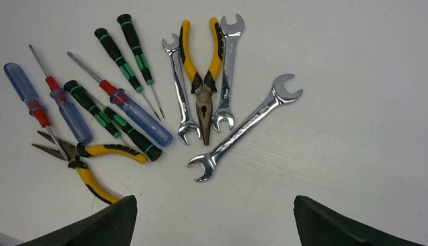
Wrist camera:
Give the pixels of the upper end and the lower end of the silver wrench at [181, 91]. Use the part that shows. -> [169, 34] and [191, 143]
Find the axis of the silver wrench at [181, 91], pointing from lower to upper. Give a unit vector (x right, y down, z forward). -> x=-0.21, y=-0.95, z=0.22
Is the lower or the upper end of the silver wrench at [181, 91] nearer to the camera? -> lower
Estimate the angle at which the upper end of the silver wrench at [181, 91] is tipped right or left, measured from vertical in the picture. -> left by 12 degrees
